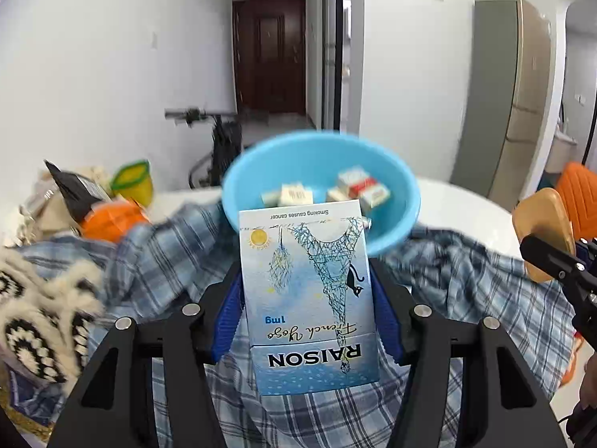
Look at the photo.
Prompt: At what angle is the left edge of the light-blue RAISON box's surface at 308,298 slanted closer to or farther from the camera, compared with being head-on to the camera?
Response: 2 degrees closer to the camera.

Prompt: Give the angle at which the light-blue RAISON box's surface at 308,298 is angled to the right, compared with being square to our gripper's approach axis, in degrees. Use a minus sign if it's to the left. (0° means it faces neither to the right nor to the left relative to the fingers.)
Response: 1

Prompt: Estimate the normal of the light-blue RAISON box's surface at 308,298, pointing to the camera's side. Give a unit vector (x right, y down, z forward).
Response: (0.00, -0.21, -0.98)

